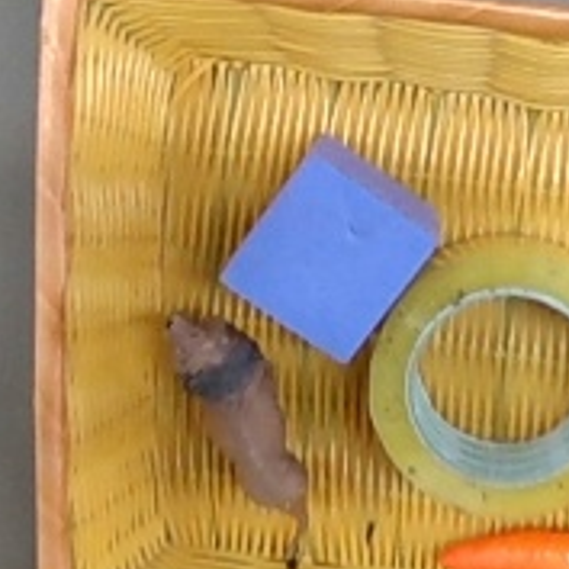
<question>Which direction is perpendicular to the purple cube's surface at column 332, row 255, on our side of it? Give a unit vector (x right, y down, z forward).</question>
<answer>(-0.08, 0.24, -0.97)</answer>
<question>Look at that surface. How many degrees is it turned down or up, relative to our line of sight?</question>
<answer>13 degrees down.</answer>
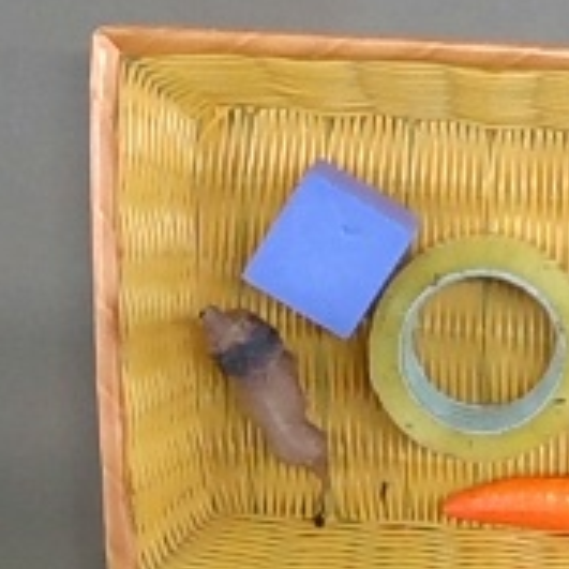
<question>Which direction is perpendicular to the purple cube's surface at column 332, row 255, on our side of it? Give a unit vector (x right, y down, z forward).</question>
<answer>(-0.13, 0.16, -0.98)</answer>
